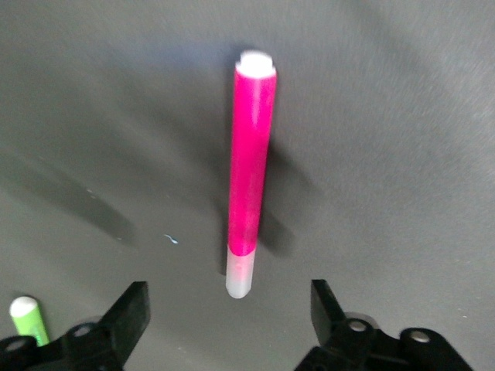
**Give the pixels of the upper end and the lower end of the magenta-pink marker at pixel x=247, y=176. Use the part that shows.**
x=258, y=51 and x=237, y=298

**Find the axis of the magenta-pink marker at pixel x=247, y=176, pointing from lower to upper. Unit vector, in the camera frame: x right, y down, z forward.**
(0.07, -0.82, -0.57)

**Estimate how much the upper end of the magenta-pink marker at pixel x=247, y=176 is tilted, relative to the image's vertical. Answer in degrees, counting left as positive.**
-5

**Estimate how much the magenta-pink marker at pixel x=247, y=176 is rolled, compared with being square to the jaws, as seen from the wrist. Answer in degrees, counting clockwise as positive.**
6

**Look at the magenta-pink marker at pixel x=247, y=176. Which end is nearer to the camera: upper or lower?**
The upper end.

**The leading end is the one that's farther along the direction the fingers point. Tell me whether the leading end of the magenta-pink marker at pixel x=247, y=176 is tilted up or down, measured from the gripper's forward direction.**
Down.

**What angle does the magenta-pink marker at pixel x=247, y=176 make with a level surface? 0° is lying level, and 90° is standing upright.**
2 degrees.

